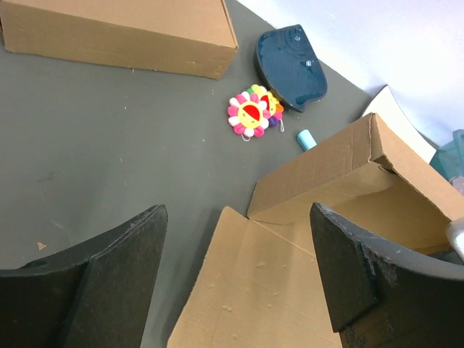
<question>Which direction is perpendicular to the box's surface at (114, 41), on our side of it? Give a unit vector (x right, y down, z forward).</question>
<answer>x=0.29, y=0.90, z=-0.32</answer>
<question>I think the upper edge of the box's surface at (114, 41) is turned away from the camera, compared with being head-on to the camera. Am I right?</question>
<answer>No.</answer>
